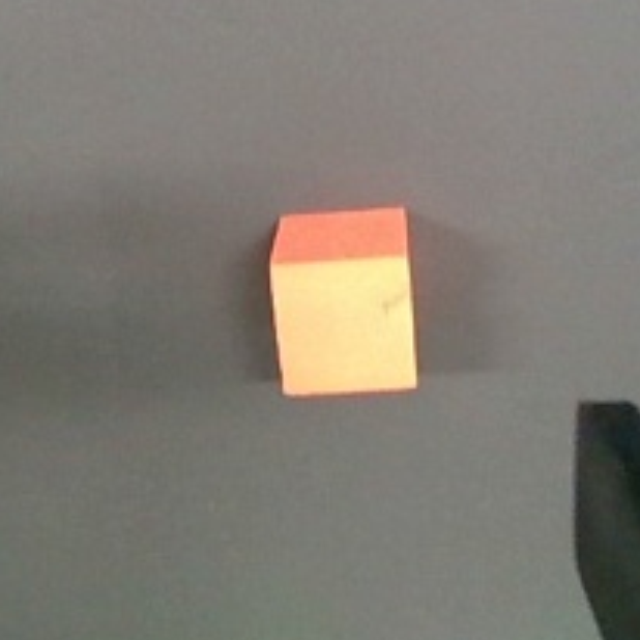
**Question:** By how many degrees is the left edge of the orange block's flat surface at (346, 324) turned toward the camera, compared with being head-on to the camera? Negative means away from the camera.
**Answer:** -2

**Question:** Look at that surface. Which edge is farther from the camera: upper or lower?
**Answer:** lower

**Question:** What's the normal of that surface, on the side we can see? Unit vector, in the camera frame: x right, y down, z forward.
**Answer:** [-0.04, 0.43, -0.90]

